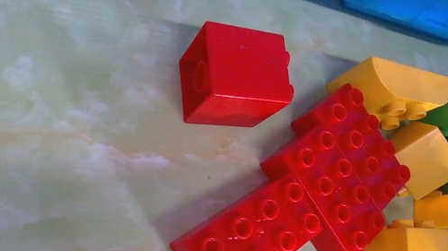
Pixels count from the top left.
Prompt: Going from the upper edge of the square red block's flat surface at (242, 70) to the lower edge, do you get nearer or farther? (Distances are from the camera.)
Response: Nearer.

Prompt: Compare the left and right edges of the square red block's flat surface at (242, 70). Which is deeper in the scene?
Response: Right.

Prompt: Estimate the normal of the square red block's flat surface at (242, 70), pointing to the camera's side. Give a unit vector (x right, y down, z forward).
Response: x=0.45, y=-0.32, z=-0.83

